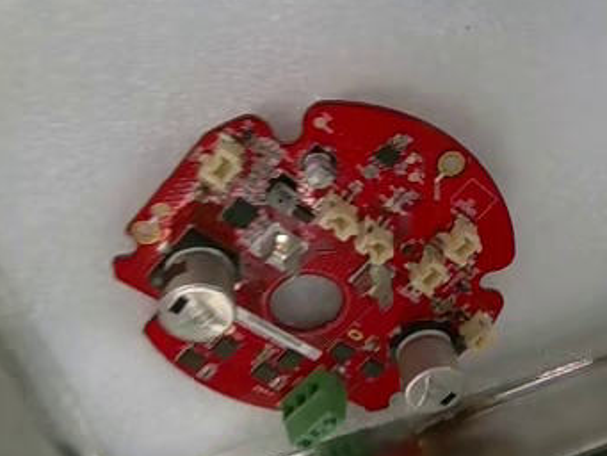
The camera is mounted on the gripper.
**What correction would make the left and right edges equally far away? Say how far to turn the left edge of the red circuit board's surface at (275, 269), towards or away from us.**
turn it away from us by 4 degrees

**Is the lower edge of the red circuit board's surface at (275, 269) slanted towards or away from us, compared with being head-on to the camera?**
away from us

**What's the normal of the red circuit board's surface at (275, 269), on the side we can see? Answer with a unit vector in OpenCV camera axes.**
(0.08, 0.54, -0.83)

